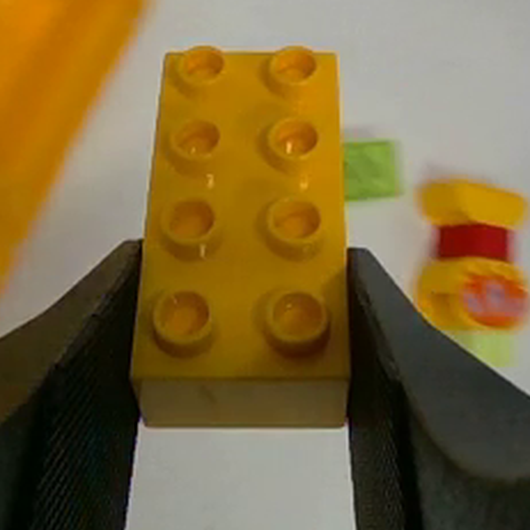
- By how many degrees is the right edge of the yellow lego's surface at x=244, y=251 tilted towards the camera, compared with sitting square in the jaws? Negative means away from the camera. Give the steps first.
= Normal (right, down, forward): (0.01, -0.52, -0.85)
Line between the fingertips: (1.00, 0.01, -0.02)
Result: -1
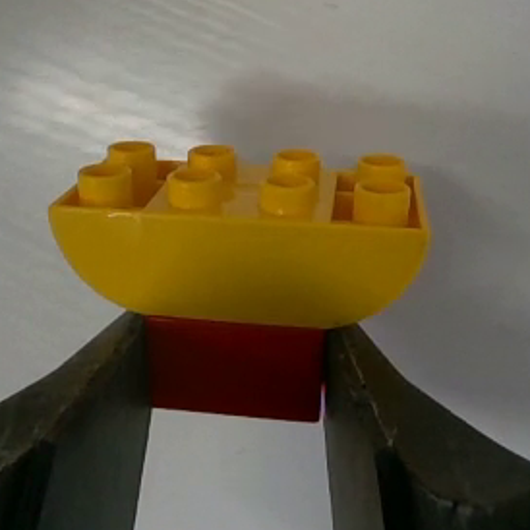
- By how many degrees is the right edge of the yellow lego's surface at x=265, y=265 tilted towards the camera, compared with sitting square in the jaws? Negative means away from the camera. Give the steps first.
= Normal (right, down, forward): (-0.11, 0.52, -0.84)
Line between the fingertips: (1.00, 0.00, -0.01)
Result: 6
